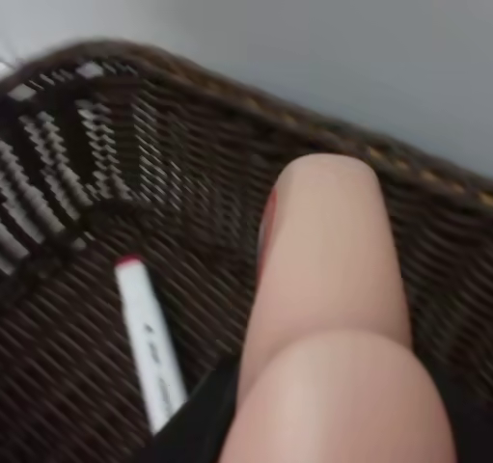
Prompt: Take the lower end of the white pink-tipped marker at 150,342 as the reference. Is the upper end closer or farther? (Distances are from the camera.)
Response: Farther

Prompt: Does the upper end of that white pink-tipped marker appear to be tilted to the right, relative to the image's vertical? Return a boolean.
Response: False

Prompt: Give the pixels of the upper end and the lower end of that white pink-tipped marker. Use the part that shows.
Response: 127,259 and 173,428

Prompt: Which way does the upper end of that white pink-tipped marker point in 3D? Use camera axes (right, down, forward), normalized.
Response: (-0.32, -0.73, 0.60)

